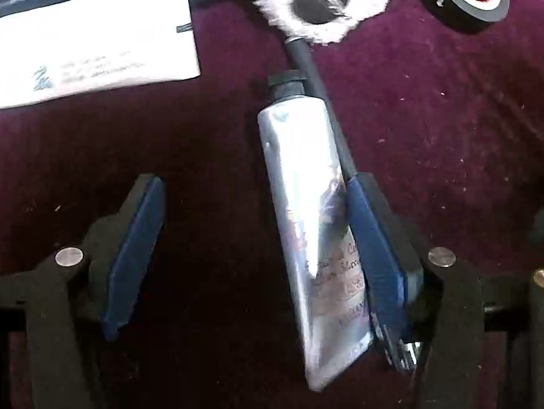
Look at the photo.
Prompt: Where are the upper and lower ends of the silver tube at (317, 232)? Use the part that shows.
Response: (285, 75) and (345, 387)

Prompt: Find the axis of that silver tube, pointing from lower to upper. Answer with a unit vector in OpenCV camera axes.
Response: (-0.18, -0.98, 0.01)

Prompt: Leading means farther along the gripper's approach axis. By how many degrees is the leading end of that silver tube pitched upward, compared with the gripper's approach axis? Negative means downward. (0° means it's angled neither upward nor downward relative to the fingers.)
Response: 56

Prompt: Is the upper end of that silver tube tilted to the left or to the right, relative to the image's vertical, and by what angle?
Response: left by 11 deg

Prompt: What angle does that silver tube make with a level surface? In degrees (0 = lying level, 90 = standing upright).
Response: 1 deg

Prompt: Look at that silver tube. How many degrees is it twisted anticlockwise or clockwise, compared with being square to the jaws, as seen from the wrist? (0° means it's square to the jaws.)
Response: anticlockwise by 12 deg

